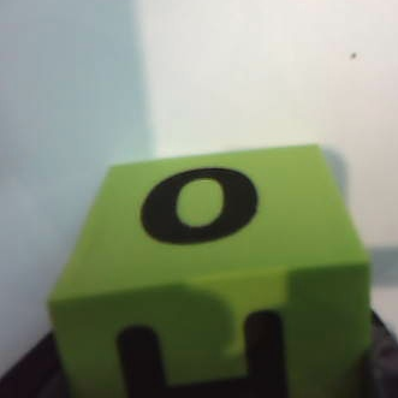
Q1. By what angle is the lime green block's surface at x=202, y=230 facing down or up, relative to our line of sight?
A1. 60° up.

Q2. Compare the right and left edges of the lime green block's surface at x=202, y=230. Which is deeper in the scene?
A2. Left.

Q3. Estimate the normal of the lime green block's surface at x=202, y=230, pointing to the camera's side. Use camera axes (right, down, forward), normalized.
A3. [-0.12, -0.89, -0.44]

